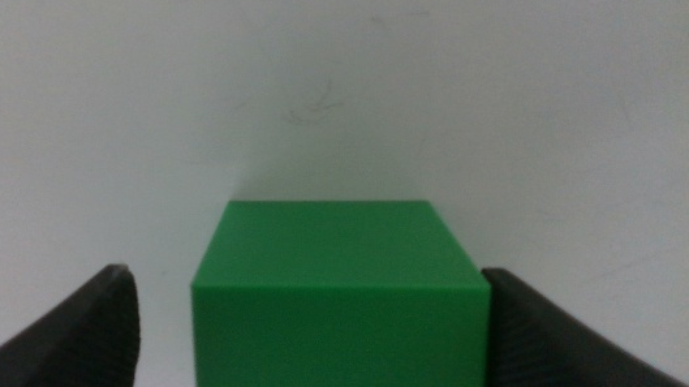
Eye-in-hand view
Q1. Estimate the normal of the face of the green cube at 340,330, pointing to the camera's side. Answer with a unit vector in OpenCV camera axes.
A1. (0.12, 0.26, -0.96)

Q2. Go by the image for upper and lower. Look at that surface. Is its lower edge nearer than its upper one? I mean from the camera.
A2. no

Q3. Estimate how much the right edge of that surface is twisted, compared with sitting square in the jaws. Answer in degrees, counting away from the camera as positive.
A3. 0

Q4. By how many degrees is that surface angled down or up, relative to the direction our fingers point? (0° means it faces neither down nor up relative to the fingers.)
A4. 9° up

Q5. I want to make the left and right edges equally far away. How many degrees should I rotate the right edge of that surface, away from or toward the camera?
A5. turn it 7° toward the camera

